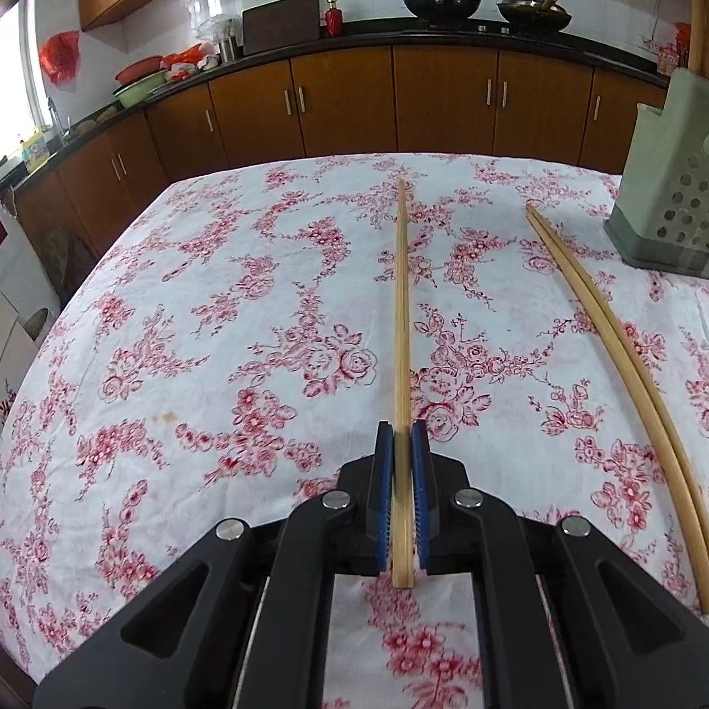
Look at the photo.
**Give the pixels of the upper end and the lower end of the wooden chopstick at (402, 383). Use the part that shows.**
(401, 177) and (403, 587)

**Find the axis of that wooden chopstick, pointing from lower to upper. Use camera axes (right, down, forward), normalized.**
[0.08, -0.81, 0.58]

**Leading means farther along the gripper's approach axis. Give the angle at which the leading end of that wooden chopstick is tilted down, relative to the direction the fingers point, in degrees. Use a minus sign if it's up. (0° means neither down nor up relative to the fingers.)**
-37

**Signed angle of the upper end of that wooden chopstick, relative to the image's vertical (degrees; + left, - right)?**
0

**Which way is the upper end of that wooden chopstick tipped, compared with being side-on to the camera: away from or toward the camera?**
Away from the camera.

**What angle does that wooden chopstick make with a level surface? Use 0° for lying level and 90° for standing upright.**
0 deg.

